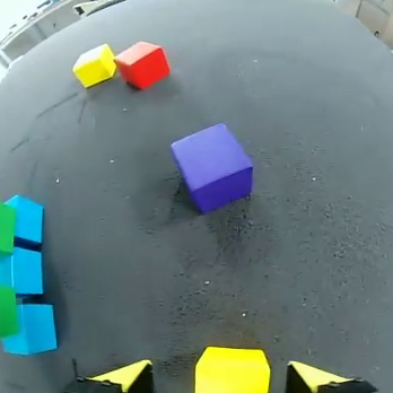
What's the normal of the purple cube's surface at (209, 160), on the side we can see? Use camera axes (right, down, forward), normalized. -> (-0.18, -0.41, -0.89)
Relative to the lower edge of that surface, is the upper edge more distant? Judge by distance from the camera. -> yes
